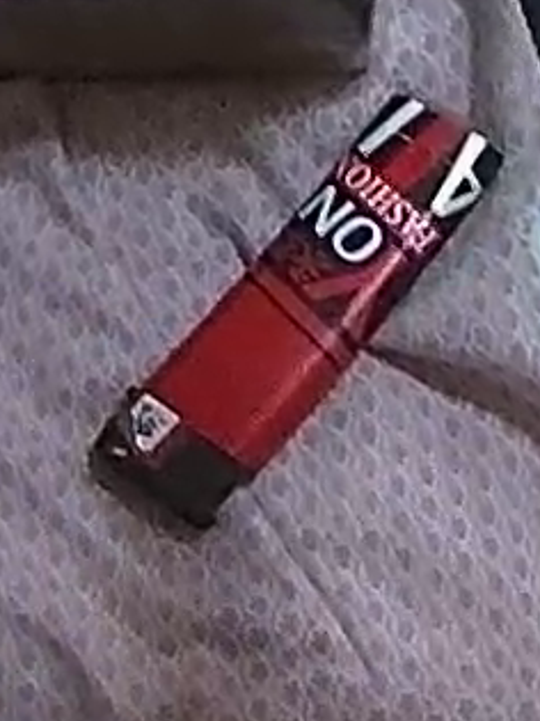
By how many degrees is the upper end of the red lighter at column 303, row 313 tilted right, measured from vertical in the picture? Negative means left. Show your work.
Ends: upper column 458, row 116; lower column 138, row 501
Result: 40

